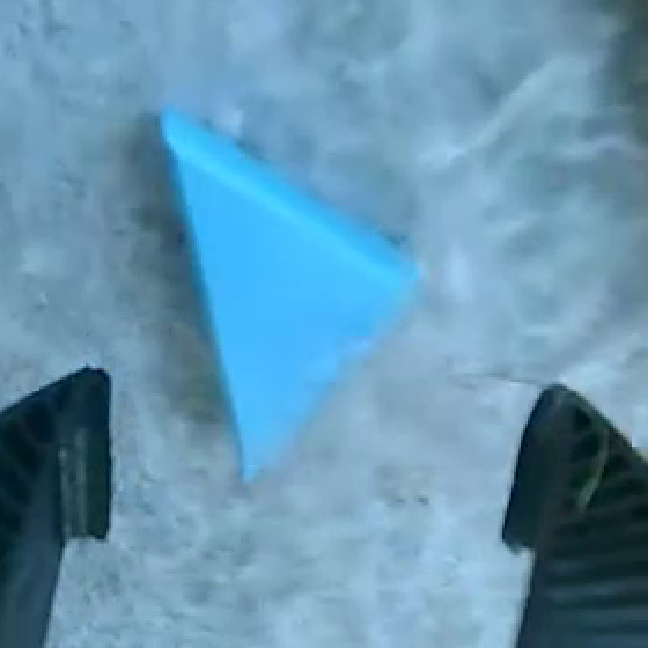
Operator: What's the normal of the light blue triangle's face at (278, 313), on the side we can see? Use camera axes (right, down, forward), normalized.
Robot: (0.11, 0.48, -0.87)
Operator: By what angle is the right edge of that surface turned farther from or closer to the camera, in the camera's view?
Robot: Farther by 5 deg
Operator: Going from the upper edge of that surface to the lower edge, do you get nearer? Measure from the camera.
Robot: No
